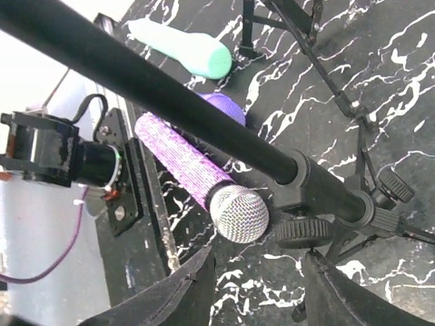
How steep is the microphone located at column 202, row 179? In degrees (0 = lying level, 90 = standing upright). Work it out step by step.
Ends: left column 140, row 117; right column 260, row 236
Axis, right to left (right, down, forward): x=-0.50, y=-0.44, z=0.74
Up: x=-0.70, y=-0.22, z=-0.67
Result: 3 deg
